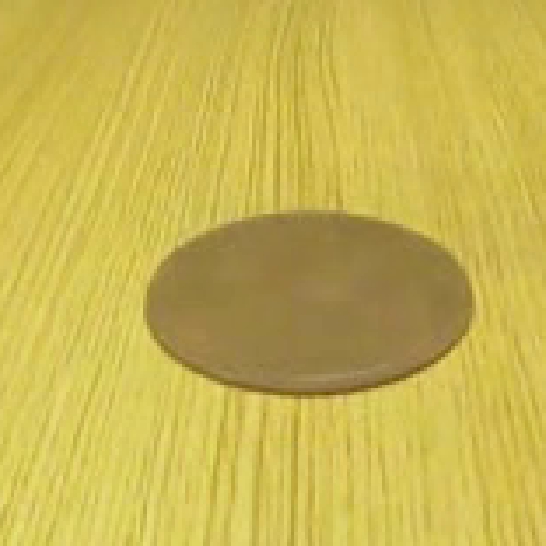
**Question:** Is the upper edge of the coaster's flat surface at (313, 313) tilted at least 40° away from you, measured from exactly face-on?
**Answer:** Yes.

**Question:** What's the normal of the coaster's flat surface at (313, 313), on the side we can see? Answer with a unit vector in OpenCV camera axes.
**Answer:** x=-0.01, y=-0.82, z=-0.58

